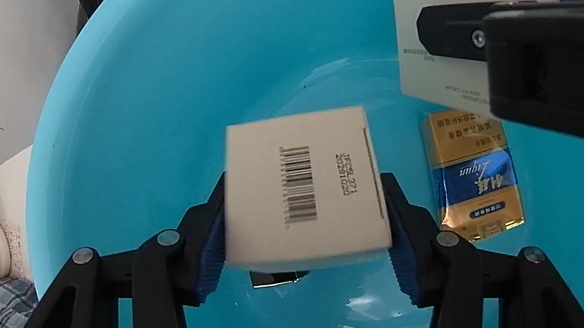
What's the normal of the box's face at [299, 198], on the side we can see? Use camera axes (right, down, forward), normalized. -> [-0.15, -0.31, -0.94]
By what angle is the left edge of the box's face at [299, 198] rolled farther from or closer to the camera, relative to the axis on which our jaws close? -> 7 degrees farther.
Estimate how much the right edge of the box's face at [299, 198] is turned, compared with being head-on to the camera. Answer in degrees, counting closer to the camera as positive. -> 7
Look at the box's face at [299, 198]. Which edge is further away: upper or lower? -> Upper.
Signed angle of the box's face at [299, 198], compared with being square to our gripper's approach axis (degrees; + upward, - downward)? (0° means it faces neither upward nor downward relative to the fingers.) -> 45
